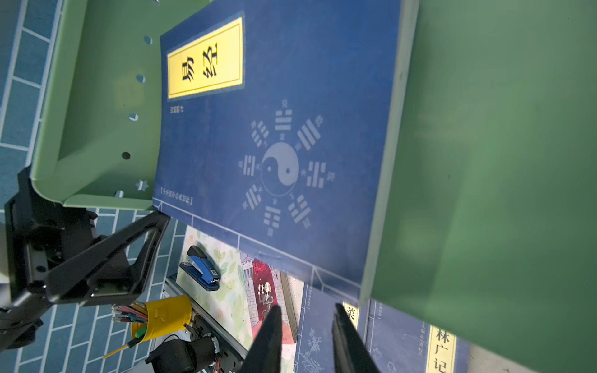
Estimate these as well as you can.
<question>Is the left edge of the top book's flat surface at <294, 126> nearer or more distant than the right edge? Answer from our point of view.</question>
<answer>More distant.</answer>
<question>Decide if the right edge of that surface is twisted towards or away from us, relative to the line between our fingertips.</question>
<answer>Towards.</answer>
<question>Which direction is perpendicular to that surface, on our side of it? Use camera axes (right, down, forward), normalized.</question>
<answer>(-0.61, -0.03, -0.79)</answer>
